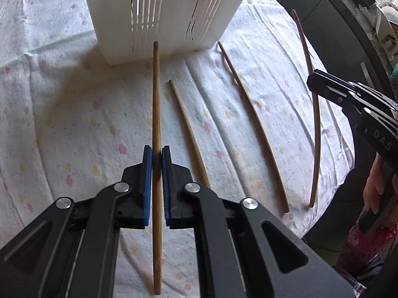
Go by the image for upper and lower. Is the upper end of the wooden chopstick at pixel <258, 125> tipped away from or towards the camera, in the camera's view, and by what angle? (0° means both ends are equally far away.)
2° towards

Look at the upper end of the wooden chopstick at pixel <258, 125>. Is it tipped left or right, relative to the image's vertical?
left

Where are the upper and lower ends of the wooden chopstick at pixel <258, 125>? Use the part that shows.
<216, 42> and <286, 213>

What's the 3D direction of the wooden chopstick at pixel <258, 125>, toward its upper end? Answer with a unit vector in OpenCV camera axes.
[-0.37, -0.93, -0.02]

